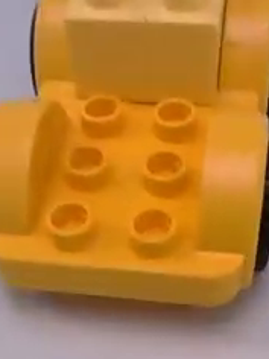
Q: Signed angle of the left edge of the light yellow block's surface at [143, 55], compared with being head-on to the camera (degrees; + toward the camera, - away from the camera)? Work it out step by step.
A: Normal (right, down, forward): [-0.16, 0.64, -0.75]
Result: -10
